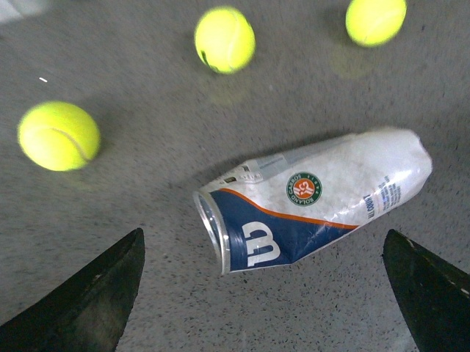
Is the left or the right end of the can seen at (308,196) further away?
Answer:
the right end
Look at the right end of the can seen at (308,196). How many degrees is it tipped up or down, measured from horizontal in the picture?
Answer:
22° up
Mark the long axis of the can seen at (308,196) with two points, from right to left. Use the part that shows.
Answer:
(425,149) and (207,237)
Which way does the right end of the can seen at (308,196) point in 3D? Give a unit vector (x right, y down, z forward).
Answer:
(0.93, -0.35, 0.15)
